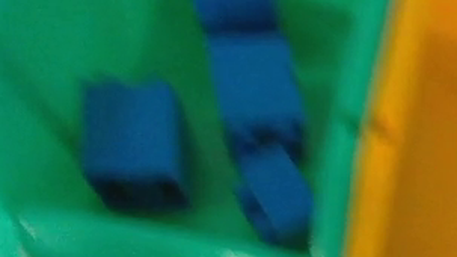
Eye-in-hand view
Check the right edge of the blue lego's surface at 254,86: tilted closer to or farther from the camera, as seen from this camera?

Closer

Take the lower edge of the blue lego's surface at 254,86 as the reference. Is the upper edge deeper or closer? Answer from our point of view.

Deeper

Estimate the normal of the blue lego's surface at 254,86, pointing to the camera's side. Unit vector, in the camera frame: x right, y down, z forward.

[-0.18, -0.54, -0.82]

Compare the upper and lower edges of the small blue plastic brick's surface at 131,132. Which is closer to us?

Lower

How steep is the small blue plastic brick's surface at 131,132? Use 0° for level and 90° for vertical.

3 deg

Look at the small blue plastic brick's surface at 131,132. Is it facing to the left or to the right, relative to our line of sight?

Left

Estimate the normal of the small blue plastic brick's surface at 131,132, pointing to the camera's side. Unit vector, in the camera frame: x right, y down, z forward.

[-0.11, -0.56, -0.82]

